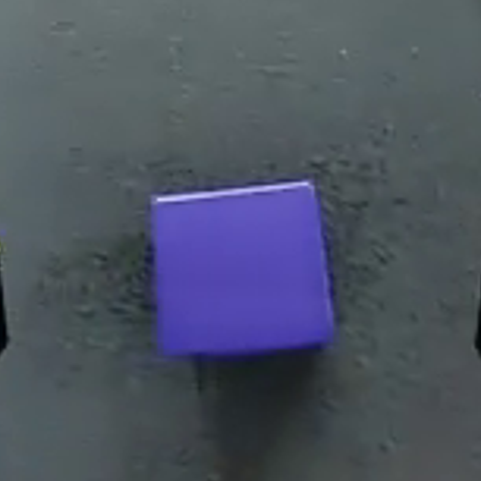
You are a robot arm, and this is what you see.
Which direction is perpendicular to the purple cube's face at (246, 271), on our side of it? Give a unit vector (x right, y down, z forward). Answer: x=-0.08, y=-0.15, z=-0.99
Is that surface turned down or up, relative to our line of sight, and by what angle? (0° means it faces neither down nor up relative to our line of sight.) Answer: 6 deg up.
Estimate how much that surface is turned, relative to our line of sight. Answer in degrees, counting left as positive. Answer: 4
